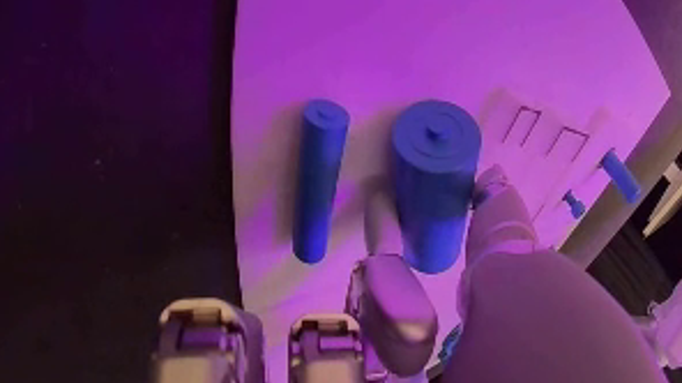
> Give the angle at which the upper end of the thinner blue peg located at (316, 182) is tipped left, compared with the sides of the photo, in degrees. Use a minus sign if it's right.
-7
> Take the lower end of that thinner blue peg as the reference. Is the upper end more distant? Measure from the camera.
Nope
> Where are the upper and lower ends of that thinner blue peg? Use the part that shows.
(328, 100) and (307, 264)
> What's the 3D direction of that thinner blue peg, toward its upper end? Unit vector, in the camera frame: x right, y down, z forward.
x=0.17, y=-0.77, z=-0.61
